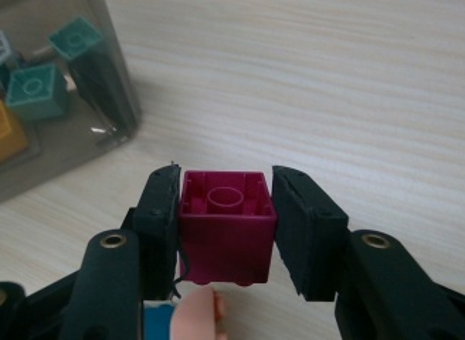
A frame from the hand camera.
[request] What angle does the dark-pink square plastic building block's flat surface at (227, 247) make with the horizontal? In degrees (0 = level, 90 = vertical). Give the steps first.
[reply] Normal (right, down, forward): (0.08, 0.37, -0.93)
Up: (-0.02, -0.43, -0.90)
Result: 47 degrees
